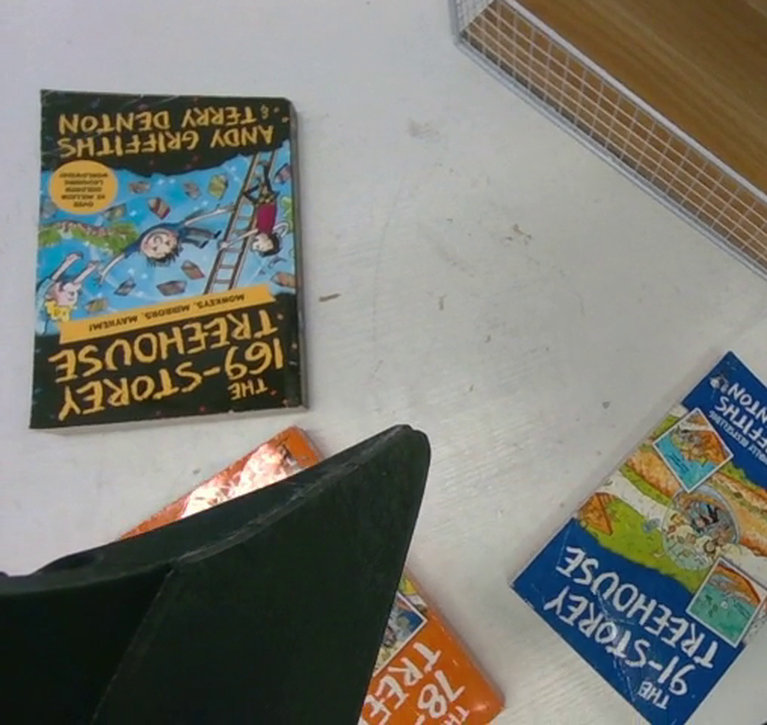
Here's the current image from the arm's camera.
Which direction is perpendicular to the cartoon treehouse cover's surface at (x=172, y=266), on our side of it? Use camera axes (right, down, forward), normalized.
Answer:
(-0.11, -0.22, -0.97)
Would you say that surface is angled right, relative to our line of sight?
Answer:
No.
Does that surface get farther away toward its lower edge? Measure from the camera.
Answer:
No.
